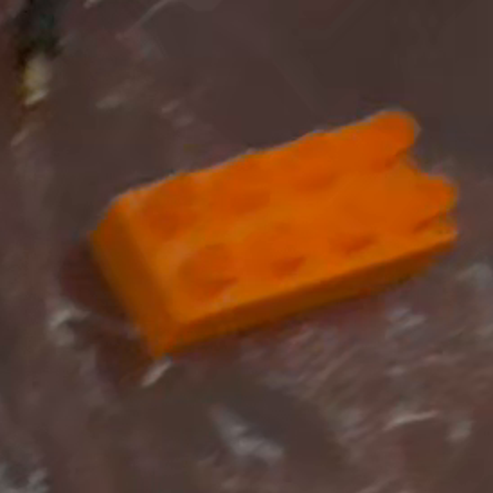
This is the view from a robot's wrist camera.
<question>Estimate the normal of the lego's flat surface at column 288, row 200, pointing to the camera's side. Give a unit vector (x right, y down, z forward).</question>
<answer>x=0.52, y=-0.61, z=-0.59</answer>
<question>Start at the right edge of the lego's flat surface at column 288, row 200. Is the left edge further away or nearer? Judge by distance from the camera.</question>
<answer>nearer</answer>
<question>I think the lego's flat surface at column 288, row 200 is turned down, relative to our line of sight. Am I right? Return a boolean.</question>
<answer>false</answer>
